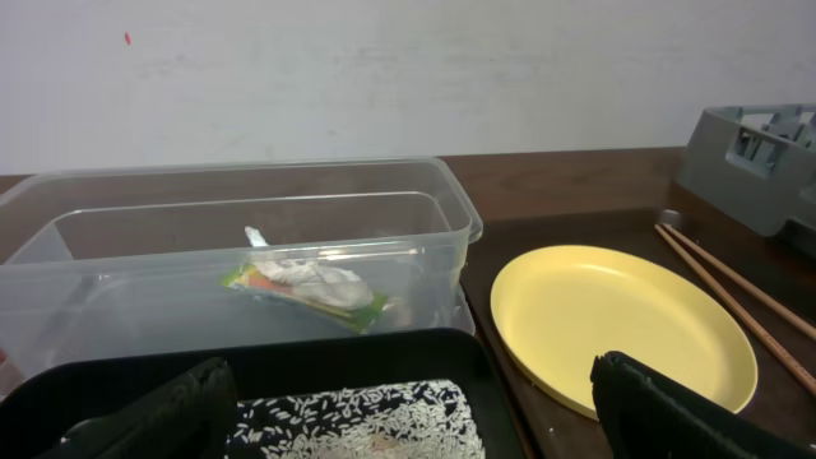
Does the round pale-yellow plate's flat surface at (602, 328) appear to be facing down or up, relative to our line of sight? Up
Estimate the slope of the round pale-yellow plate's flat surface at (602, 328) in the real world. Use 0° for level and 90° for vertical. 2 degrees
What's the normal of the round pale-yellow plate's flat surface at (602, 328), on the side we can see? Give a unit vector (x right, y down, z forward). x=0.03, y=-0.83, z=-0.55
